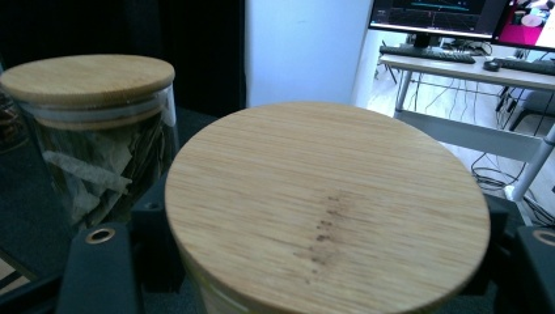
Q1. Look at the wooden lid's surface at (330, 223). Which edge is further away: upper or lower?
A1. The upper edge

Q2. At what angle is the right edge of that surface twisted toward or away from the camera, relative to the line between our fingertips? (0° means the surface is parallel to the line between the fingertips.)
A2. Away from the camera by 1 degree

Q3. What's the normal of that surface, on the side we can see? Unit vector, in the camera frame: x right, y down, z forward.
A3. (0.02, -0.79, -0.61)

